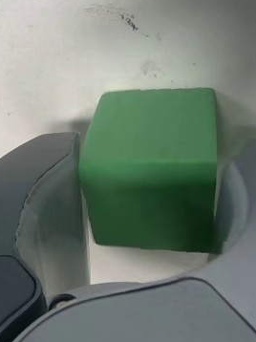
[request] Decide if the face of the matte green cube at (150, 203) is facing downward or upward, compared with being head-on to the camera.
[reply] down
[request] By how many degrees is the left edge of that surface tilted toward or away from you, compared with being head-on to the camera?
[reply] 6° away
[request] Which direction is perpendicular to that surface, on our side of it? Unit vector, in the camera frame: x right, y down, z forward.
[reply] [-0.13, 0.53, -0.84]
